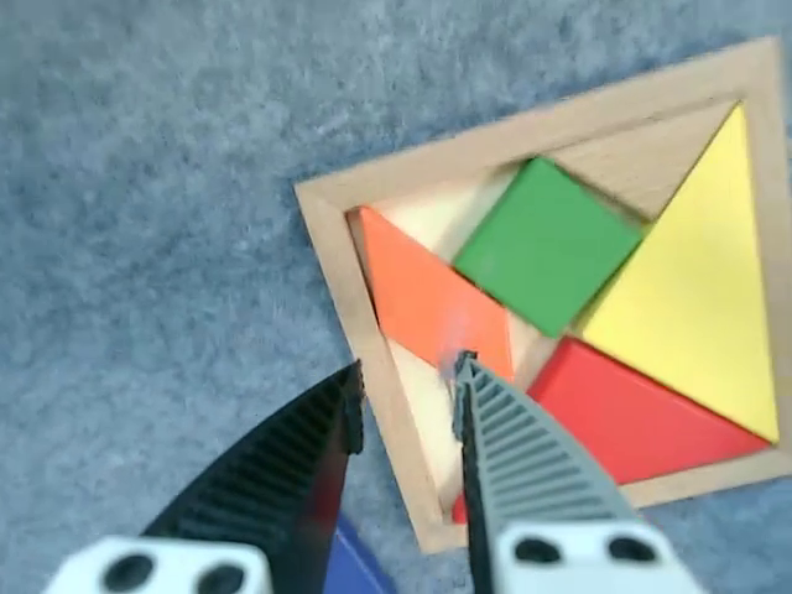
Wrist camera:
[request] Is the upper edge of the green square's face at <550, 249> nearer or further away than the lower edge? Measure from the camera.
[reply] Nearer
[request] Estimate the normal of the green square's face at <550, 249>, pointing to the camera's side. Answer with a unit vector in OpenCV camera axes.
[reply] [-0.06, 0.32, -0.95]
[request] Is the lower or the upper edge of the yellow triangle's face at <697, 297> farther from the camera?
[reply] The lower edge
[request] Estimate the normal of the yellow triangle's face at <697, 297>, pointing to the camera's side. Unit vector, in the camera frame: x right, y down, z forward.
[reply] [-0.01, 0.30, -0.96]
